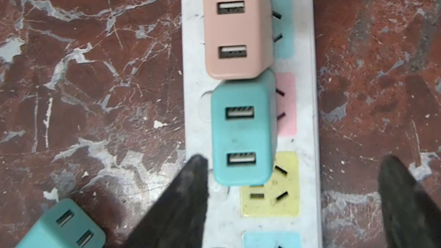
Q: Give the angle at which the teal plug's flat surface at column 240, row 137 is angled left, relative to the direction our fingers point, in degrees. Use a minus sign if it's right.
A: 1
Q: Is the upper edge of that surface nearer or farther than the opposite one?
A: Nearer
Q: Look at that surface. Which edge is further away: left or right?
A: Left
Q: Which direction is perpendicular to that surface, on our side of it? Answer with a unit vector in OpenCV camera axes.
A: x=-0.22, y=0.30, z=-0.93
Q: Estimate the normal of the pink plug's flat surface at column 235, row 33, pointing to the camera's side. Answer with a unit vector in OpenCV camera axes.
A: x=-0.26, y=0.29, z=-0.92
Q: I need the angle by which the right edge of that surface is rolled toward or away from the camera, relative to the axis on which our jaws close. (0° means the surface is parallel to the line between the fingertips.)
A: Toward by 4°
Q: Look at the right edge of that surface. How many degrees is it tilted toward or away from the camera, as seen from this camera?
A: Toward by 13°
